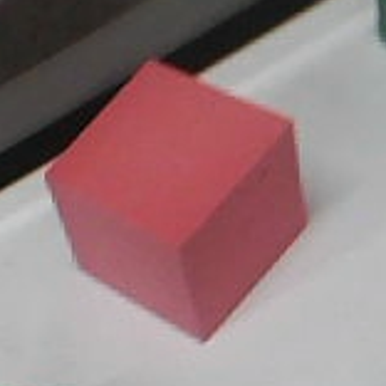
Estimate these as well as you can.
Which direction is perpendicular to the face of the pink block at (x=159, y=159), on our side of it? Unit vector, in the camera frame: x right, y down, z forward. (-0.16, -0.58, -0.80)
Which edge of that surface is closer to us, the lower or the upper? the lower edge
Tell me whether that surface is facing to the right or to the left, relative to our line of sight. left
